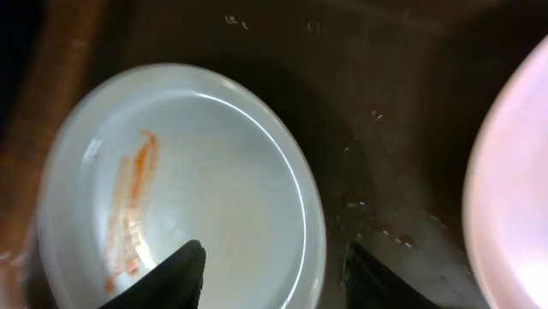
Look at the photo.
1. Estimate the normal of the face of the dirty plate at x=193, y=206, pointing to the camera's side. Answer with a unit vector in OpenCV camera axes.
x=-0.28, y=0.03, z=-0.96
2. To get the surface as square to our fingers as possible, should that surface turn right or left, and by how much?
turn it 18 degrees right
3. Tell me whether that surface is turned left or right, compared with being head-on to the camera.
left
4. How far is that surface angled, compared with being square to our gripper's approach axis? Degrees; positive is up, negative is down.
23
